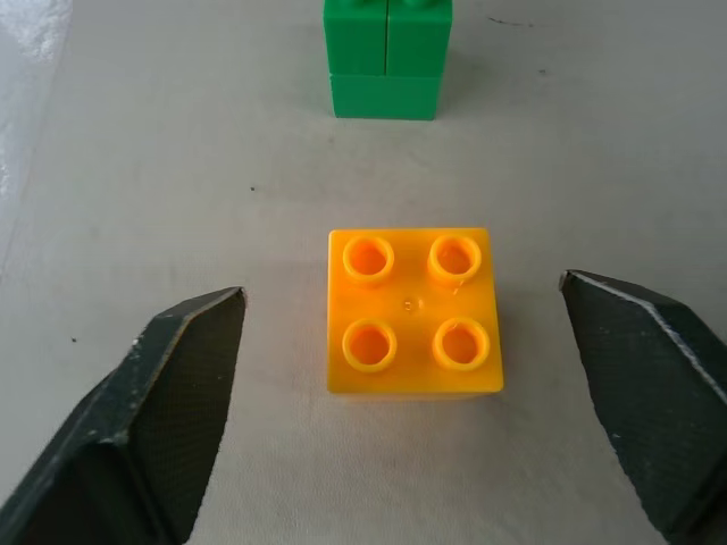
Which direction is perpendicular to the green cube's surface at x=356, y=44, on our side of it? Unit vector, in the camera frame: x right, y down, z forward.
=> x=-0.06, y=0.92, z=-0.39
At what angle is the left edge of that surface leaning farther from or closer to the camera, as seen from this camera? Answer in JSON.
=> {"direction": "farther", "degrees": 5}
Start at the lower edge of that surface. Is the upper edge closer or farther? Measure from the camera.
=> Closer.
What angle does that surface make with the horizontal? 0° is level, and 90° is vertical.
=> 86°.
